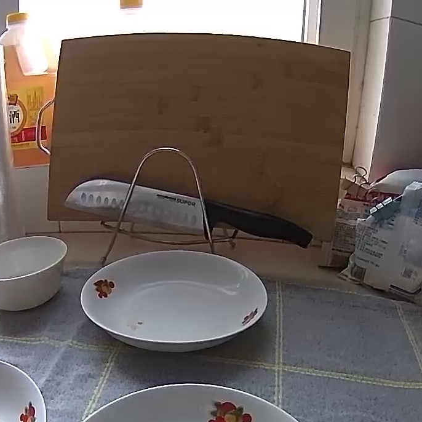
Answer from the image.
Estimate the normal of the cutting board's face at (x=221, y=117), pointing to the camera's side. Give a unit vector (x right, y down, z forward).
[-0.08, 0.00, -1.00]
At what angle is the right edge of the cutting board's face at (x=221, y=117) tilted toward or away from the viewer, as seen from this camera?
toward by 3 degrees
